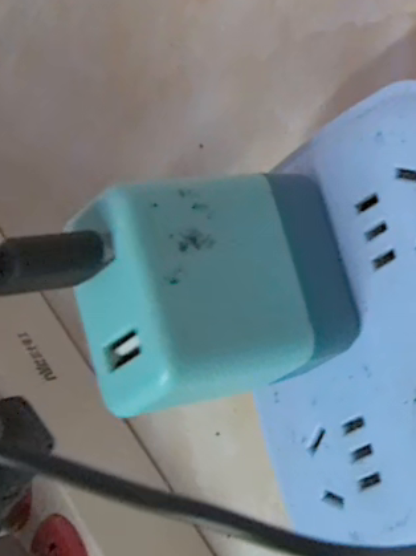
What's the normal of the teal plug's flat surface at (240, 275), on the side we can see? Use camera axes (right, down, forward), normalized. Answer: (0.45, -0.33, -0.83)
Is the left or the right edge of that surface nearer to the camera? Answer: left
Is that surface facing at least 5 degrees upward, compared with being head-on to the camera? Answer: yes
